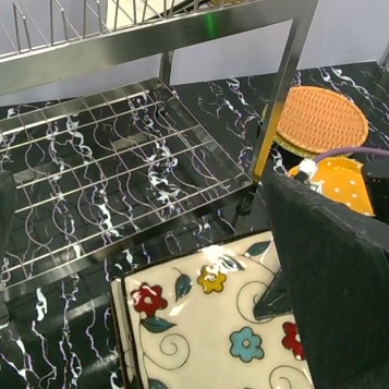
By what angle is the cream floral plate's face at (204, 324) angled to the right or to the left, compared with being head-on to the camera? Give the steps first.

Normal (right, down, forward): (0.10, -0.55, -0.83)
Result: to the right by 7 degrees

